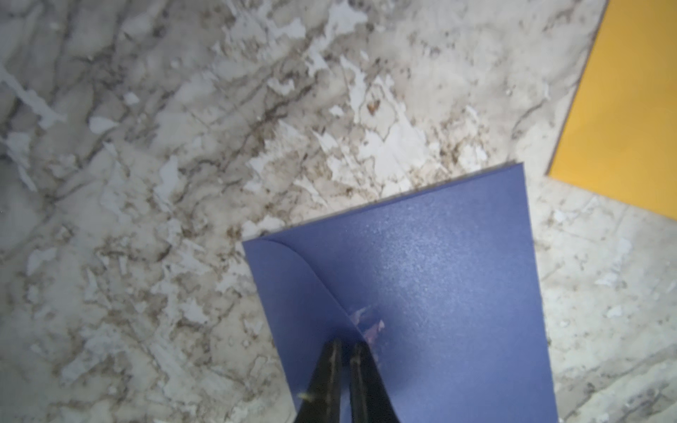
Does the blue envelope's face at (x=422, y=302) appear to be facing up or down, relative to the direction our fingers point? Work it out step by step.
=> Normal (right, down, forward): [0.03, 0.12, -0.99]
Fingers: [0.01, -0.44, 0.90]
Result: Up
